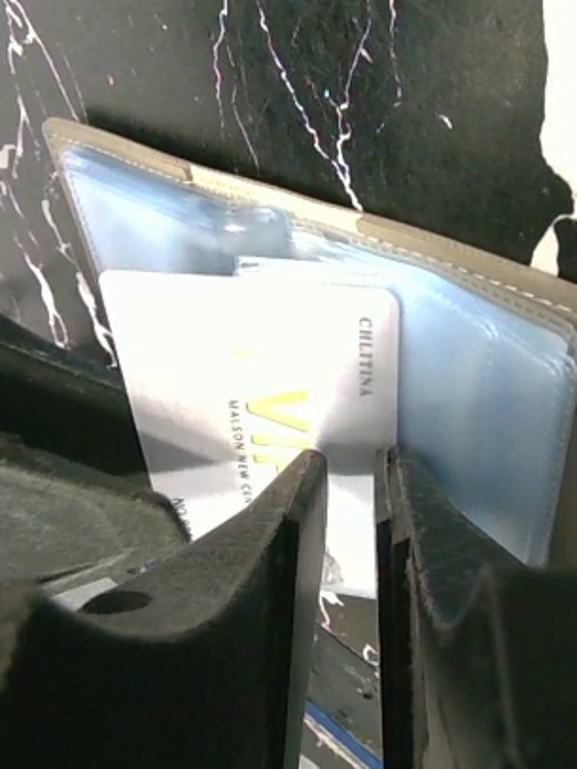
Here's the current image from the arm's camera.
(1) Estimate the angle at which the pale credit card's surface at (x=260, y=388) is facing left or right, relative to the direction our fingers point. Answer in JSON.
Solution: {"direction": "left", "degrees": 8}
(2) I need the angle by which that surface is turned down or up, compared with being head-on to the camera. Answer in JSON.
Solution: {"direction": "down", "degrees": 38}
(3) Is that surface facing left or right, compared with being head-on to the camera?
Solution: Left
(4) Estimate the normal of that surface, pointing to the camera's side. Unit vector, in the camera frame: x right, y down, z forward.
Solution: [-0.22, 0.59, -0.78]
